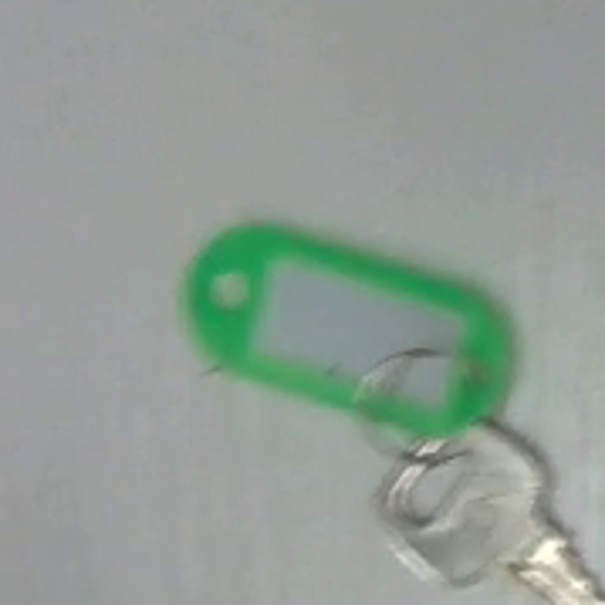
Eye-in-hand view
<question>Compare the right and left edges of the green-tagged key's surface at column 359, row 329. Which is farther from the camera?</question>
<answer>Left</answer>
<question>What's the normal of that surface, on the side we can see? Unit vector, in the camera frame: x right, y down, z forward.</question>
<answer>x=-0.52, y=0.02, z=-0.86</answer>
